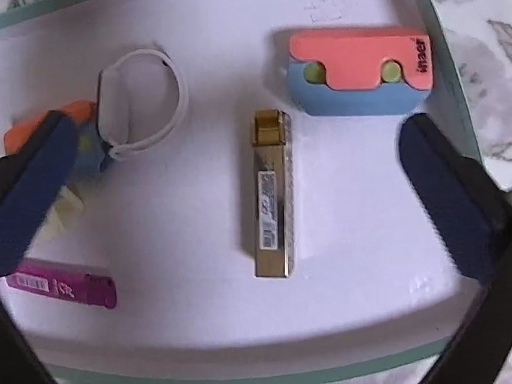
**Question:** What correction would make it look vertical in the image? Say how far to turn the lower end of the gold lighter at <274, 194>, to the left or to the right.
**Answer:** 0°

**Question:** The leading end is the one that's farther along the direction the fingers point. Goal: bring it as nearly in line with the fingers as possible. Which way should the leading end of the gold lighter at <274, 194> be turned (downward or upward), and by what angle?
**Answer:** turn it down by 51°

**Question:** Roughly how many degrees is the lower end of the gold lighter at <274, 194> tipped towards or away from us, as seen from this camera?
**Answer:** away by 4°

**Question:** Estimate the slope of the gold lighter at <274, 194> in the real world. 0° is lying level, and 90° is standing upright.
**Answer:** 1°

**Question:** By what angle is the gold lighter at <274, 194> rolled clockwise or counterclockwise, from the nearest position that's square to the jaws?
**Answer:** 0°

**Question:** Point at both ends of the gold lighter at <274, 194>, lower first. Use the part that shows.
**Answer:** <274, 277> and <273, 109>

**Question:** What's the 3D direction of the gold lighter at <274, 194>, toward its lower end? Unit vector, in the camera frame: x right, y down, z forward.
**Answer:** (0.01, 1.00, 0.06)

